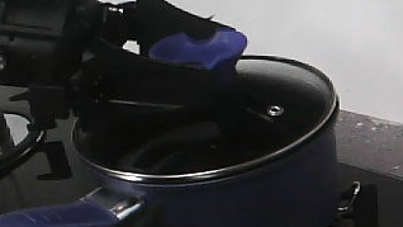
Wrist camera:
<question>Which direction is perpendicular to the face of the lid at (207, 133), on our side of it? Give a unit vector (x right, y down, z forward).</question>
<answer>[-0.12, -0.86, -0.50]</answer>
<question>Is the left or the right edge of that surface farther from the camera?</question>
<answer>left</answer>
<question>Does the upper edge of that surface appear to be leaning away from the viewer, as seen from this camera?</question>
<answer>yes</answer>
